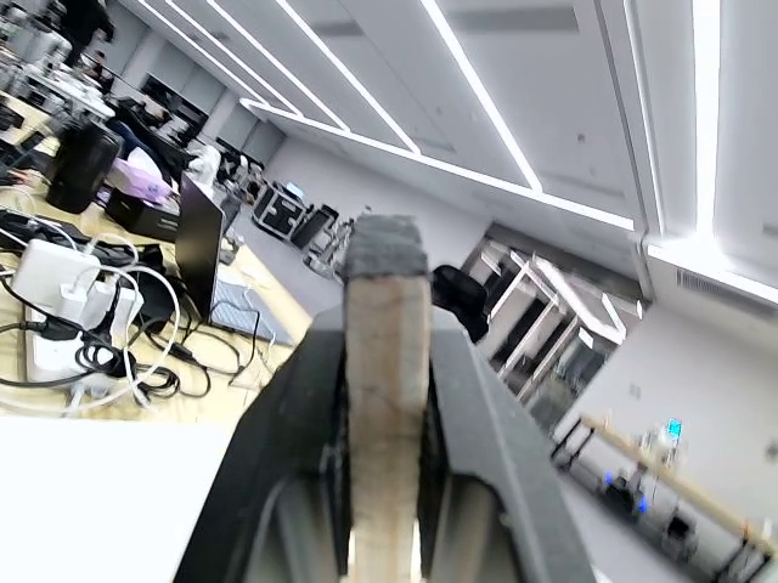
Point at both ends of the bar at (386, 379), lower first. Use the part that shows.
(386, 582) and (385, 215)

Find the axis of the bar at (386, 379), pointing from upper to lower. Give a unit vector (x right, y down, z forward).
(0.00, 0.96, 0.29)

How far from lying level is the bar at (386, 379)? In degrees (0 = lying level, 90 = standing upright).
57 deg.

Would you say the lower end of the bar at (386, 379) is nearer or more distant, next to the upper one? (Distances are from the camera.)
More distant.

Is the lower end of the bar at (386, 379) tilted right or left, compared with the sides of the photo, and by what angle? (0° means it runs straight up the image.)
0 deg.

